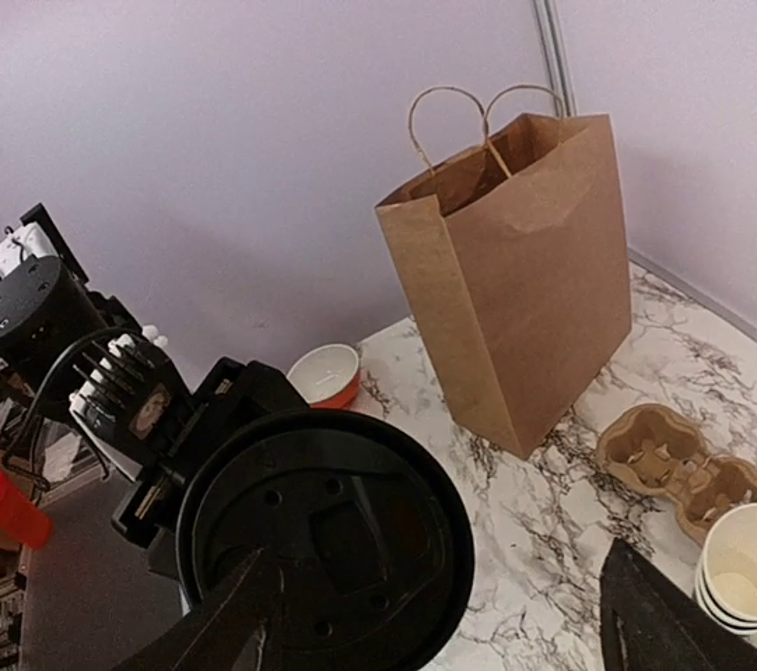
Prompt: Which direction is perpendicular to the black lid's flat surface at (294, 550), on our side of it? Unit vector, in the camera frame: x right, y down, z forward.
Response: x=-0.04, y=-0.42, z=-0.91

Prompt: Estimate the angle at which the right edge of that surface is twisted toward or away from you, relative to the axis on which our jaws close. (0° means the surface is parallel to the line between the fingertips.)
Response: 4° away from me

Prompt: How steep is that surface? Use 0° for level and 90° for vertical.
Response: 32°

